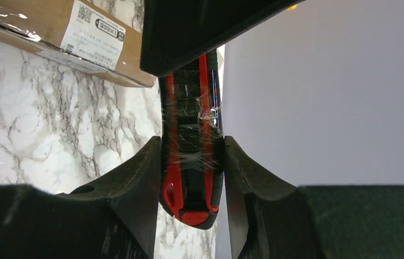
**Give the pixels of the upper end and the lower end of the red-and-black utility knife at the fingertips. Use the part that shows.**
(192, 49) and (190, 229)

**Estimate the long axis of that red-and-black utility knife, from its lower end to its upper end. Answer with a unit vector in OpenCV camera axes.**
(0.02, -0.95, -0.30)

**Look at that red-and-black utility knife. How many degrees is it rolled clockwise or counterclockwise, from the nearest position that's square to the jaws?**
clockwise by 2 degrees

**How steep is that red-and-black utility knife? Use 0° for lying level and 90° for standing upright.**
4 degrees

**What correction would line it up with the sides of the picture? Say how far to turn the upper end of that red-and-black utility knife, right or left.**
turn it left by 1 degree

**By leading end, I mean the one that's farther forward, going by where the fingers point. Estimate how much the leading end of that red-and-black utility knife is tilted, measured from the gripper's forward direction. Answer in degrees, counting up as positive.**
53

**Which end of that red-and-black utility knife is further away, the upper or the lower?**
the lower end

